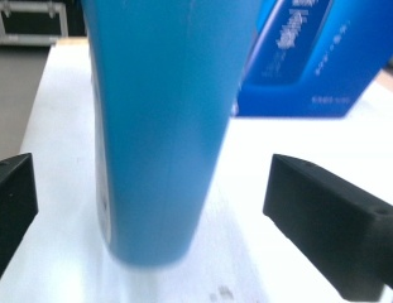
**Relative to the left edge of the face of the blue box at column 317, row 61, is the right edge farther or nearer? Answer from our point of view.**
farther

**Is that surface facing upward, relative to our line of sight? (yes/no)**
no

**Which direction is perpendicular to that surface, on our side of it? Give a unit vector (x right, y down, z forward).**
x=0.23, y=0.70, z=-0.68

